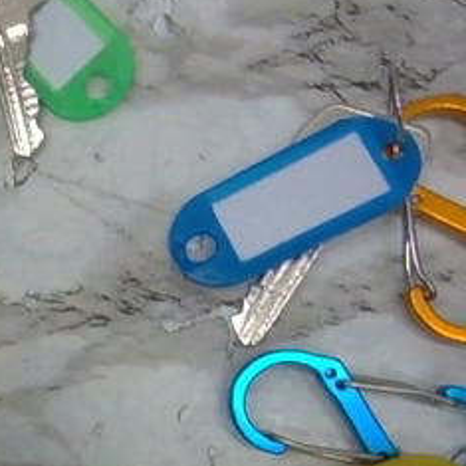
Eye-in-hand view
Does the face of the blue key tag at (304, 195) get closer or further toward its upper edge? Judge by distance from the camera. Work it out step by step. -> Normal (right, down, forward): [-0.01, -0.28, -0.96]
Result: Further.
